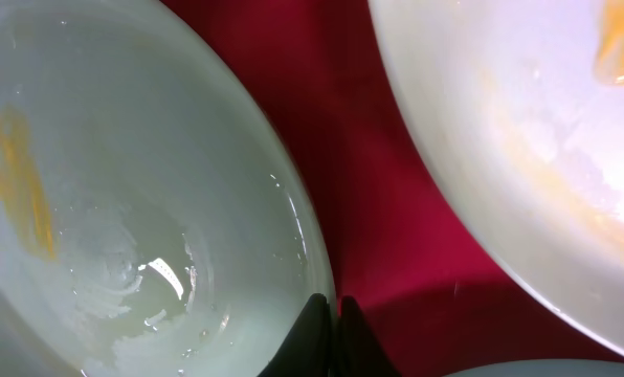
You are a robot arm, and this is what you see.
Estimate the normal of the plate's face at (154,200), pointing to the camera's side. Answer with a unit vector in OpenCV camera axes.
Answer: [-0.29, 0.32, -0.90]
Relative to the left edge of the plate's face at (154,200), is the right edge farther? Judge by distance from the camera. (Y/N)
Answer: N
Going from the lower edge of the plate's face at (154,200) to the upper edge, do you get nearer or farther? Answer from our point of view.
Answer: nearer
